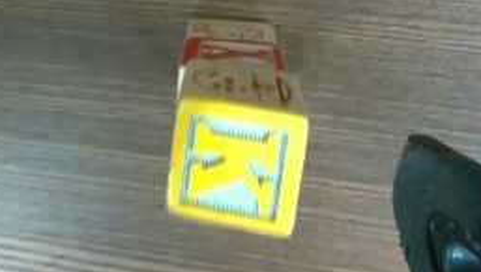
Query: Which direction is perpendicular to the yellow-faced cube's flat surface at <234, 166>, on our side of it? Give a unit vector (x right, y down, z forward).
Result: [0.00, 0.39, -0.92]
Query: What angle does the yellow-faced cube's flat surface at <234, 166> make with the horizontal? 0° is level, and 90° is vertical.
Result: 2°.
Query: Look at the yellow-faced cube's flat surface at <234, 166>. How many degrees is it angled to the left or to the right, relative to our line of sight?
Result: Left by 1°.
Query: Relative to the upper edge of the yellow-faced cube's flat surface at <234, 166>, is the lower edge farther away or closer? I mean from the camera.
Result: Farther away.
